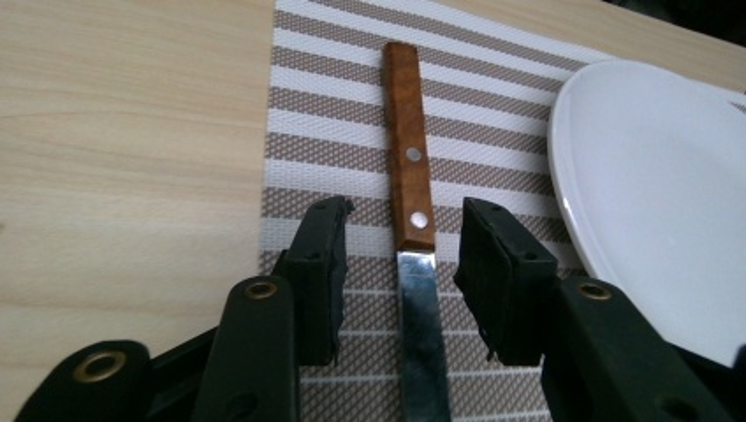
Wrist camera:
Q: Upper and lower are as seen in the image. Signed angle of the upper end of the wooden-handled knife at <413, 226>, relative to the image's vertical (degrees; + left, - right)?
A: 4
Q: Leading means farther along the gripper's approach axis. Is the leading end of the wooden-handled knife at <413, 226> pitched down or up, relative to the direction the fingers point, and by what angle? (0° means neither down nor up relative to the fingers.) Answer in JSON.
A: {"direction": "up", "degrees": 48}
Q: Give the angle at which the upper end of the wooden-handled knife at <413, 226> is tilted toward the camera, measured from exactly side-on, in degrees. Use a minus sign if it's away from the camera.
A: -28
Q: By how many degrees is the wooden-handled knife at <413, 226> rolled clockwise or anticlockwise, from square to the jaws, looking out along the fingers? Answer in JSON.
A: {"direction": "anticlockwise", "degrees": 2}
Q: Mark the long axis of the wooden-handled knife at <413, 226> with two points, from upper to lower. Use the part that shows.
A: <398, 42> and <427, 419>
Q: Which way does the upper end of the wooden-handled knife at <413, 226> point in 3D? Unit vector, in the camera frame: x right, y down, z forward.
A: [-0.03, -0.91, 0.42]
